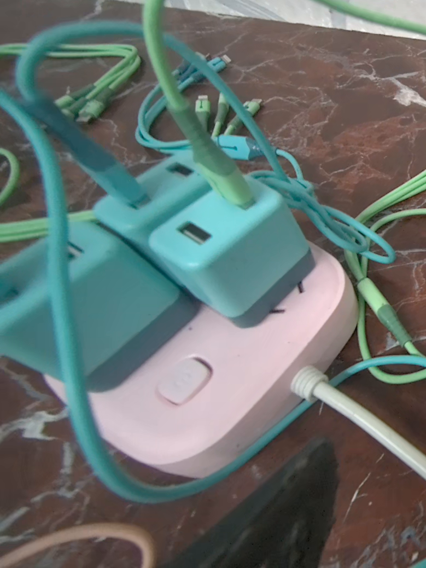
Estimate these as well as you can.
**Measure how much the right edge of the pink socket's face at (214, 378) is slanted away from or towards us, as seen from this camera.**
31 degrees towards

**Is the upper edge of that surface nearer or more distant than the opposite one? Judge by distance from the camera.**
more distant

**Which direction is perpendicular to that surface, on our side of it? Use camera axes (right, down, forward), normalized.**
(-0.46, -0.54, -0.70)

